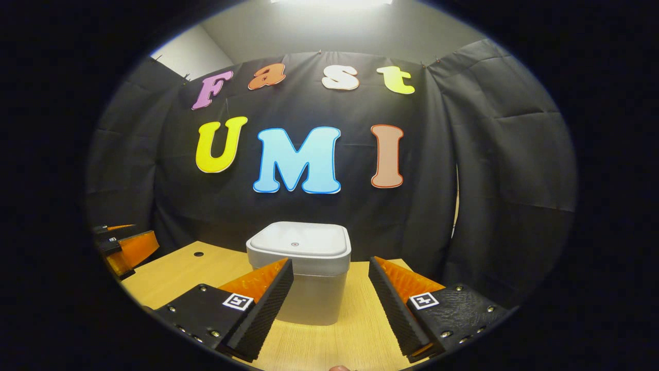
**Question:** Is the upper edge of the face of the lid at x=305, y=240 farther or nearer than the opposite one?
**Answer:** Farther.

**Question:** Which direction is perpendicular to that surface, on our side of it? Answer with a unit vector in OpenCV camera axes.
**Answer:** (0.01, -1.00, -0.03)

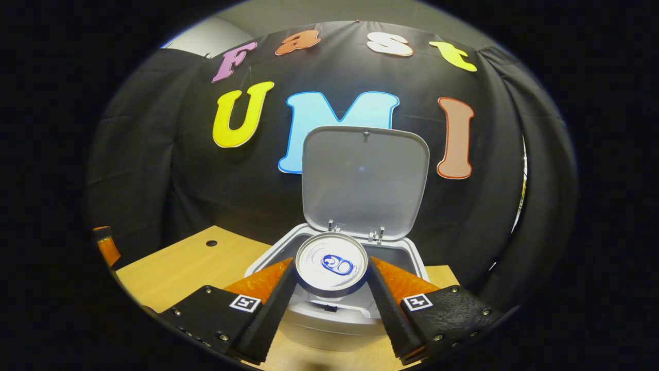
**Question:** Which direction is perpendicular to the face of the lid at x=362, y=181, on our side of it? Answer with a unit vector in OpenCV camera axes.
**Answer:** (-0.27, 0.28, -0.92)

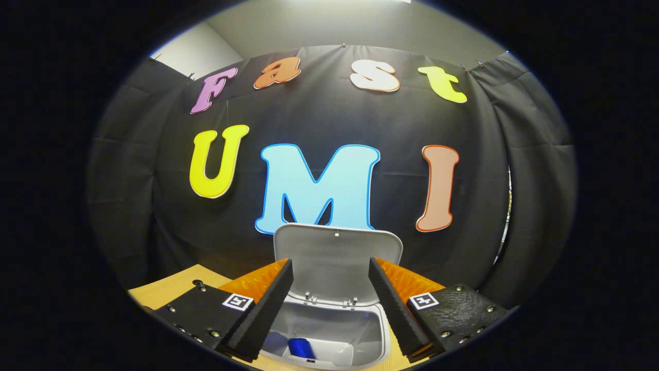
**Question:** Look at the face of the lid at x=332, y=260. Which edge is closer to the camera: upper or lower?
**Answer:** Upper.

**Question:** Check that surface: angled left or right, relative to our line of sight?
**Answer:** Left.

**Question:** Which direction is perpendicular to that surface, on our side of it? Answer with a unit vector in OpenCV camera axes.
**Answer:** (-0.15, 0.17, -0.97)

